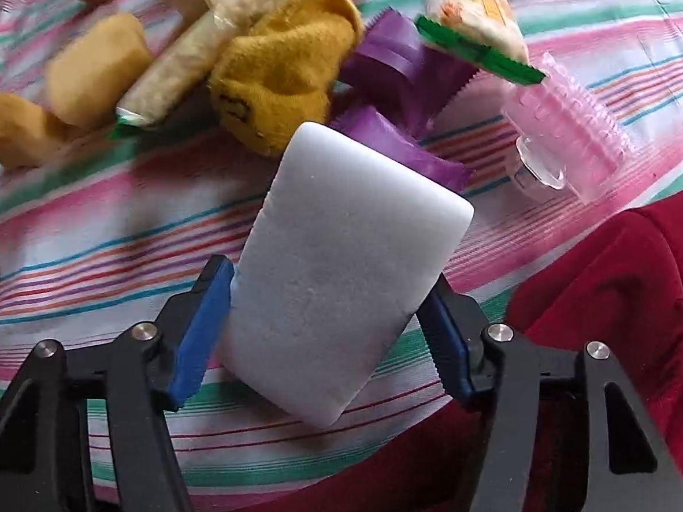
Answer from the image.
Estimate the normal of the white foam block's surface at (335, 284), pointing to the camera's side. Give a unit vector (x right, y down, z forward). x=-0.26, y=0.24, z=-0.93
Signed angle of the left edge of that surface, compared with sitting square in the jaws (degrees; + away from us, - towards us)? 18
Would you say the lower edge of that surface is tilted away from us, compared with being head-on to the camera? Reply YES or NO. YES
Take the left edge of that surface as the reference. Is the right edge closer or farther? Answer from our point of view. Closer.
